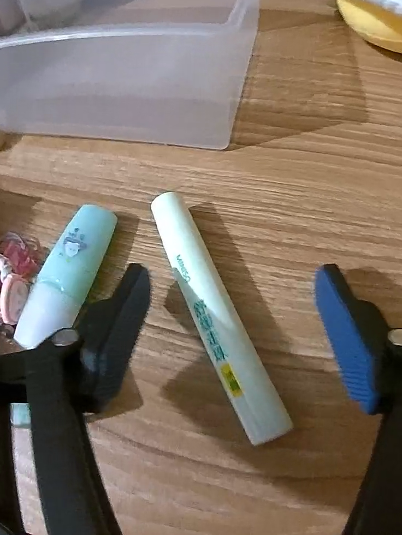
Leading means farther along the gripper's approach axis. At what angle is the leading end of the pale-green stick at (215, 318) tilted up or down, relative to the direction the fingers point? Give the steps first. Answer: Ends: upper (161, 193); lower (276, 438)
Axis, lower to upper (right, down, forward): [-0.37, -0.84, 0.40]
Fingers: [0.08, -0.47, 0.88]
Result: Up by 38 deg
